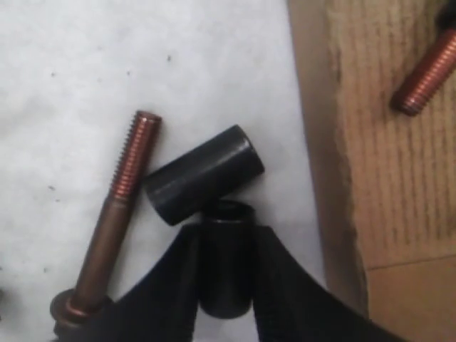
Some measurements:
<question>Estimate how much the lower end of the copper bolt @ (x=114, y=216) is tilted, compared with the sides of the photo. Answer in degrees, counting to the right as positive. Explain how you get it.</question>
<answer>Ends: lower (x=74, y=339); upper (x=148, y=112)
Result: -18</answer>
